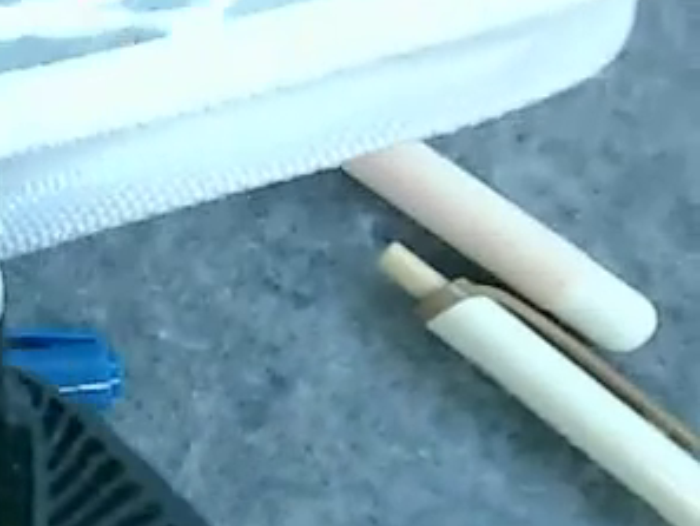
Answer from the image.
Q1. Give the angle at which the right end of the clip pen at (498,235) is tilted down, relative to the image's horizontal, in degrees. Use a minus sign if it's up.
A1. 34

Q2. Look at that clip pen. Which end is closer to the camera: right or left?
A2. the left end

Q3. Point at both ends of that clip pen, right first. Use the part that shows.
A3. (648,338) and (363,143)

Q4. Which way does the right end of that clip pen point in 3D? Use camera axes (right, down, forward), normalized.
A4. (0.80, 0.60, 0.09)

